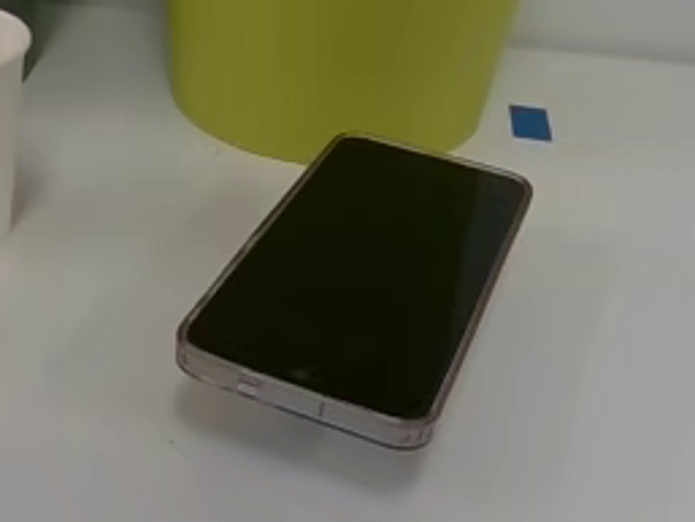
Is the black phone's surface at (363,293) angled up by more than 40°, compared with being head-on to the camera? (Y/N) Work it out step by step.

Normal (right, down, forward): x=0.15, y=-0.83, z=-0.54
Result: Y

